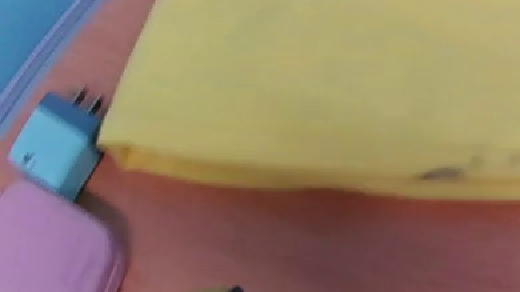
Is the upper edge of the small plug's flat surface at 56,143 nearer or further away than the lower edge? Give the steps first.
Normal (right, down, forward): x=-0.06, y=-0.58, z=-0.81
Result: further away
